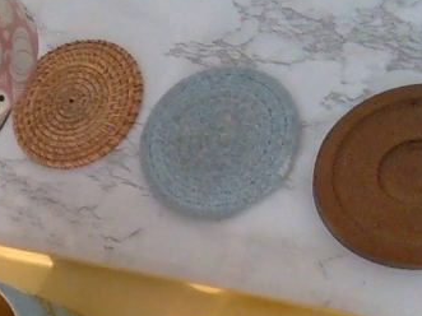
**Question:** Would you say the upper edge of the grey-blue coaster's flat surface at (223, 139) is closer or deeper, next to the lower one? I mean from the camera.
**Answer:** Deeper.

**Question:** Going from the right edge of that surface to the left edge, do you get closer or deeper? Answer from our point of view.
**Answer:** Deeper.

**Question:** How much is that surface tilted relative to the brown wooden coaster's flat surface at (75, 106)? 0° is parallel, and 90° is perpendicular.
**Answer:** 0°.

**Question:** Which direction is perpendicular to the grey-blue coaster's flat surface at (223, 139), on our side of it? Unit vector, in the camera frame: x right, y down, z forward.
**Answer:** [-0.15, -0.43, -0.89]

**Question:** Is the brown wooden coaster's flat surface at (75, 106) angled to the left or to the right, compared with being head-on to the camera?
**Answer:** Left.

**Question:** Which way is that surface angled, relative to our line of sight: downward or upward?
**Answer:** Up.

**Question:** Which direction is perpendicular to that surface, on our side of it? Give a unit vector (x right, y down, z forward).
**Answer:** [-0.15, -0.43, -0.89]

